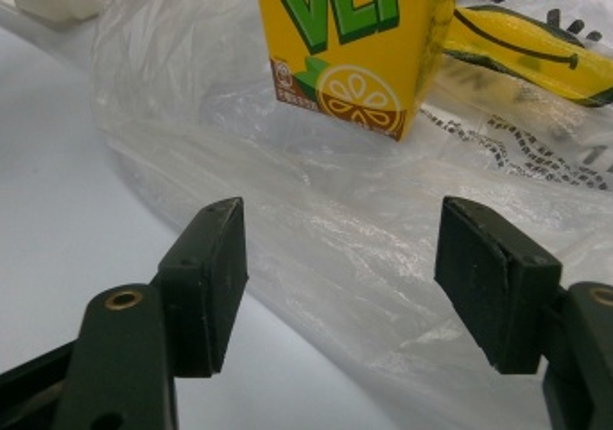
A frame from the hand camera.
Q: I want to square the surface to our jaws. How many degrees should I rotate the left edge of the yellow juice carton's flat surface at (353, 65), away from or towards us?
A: turn it 27 deg towards us
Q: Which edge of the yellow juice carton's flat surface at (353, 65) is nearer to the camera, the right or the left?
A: the right edge
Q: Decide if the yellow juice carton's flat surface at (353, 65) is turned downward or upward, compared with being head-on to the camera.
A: downward
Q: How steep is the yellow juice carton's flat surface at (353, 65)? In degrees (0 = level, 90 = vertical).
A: 82 deg
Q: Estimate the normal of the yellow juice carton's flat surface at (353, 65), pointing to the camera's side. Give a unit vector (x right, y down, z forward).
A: [-0.47, 0.74, -0.47]
